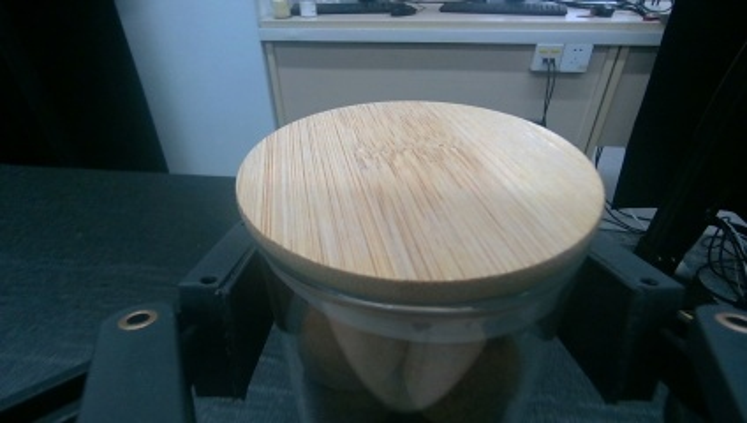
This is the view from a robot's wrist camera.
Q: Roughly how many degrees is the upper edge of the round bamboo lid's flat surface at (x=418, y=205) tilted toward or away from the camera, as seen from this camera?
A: Away by 53°.
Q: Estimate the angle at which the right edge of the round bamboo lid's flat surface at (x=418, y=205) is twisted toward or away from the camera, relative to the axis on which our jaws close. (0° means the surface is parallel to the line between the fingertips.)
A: Toward by 1°.
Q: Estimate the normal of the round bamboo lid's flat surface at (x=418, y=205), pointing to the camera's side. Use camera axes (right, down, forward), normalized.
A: x=-0.01, y=-0.79, z=-0.61
